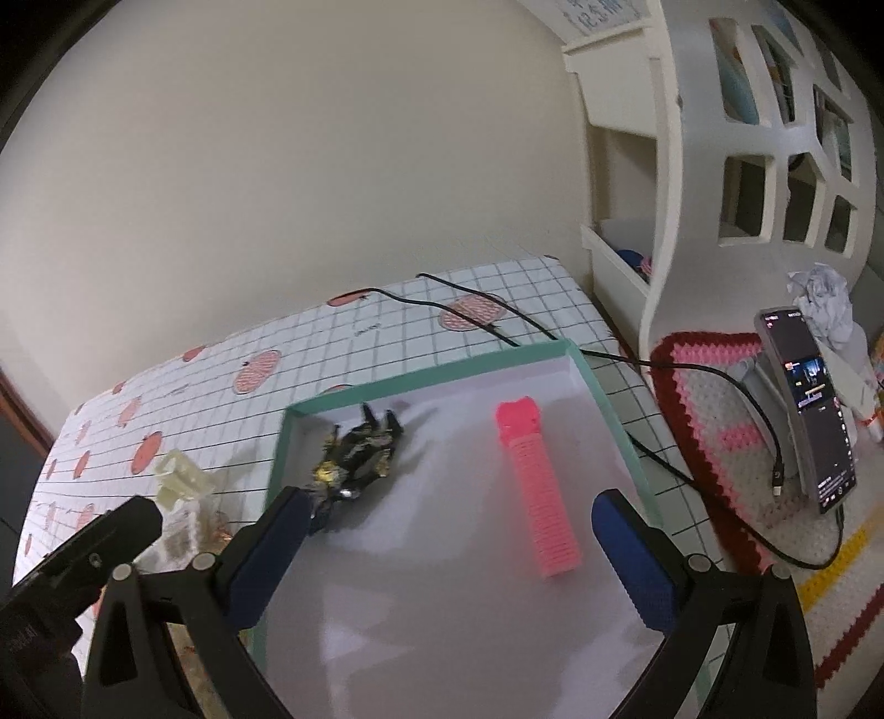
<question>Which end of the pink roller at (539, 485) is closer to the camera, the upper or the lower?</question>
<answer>Lower</answer>
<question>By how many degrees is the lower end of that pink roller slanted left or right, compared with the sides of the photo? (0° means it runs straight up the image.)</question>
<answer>16° right</answer>
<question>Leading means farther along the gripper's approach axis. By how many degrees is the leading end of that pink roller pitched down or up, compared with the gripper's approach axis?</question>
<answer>33° up</answer>
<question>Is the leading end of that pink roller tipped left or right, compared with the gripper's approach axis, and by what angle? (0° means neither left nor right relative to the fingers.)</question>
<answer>8° left</answer>
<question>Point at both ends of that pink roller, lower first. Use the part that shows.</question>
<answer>(562, 572) and (512, 399)</answer>
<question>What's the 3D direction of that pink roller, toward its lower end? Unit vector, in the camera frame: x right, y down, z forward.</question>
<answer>x=0.11, y=0.67, z=-0.73</answer>
